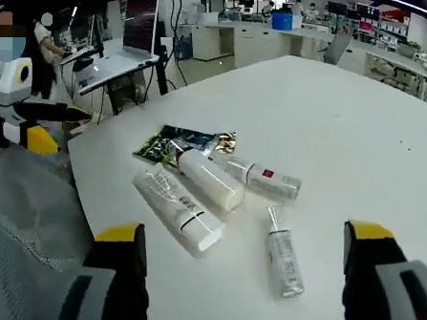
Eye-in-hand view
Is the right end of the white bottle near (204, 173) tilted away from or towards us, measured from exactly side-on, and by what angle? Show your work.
Ends: right (239, 204); left (169, 141)
Axis, left to right (right, down, forward): x=0.62, y=0.50, z=-0.61
Result: 39° towards us
